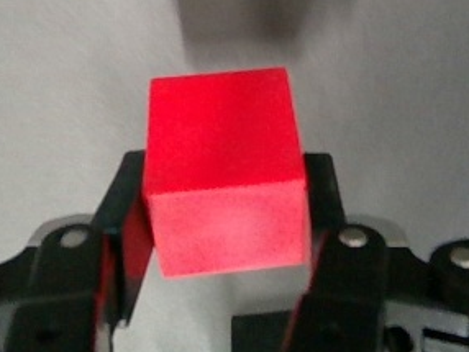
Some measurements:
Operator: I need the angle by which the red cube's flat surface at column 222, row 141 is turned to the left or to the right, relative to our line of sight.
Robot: 5 degrees to the left
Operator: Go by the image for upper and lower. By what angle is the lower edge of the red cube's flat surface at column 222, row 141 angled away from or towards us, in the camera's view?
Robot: 36 degrees towards us
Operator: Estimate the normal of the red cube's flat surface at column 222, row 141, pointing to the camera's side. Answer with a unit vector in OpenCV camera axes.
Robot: (-0.06, -0.55, -0.83)
